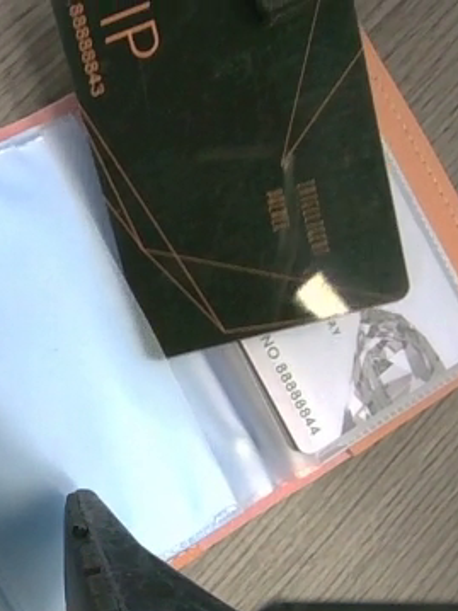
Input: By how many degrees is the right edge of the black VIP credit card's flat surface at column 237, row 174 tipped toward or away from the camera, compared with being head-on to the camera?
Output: 3° away
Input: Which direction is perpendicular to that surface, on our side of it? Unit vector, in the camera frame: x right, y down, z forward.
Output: x=0.05, y=0.11, z=-0.99
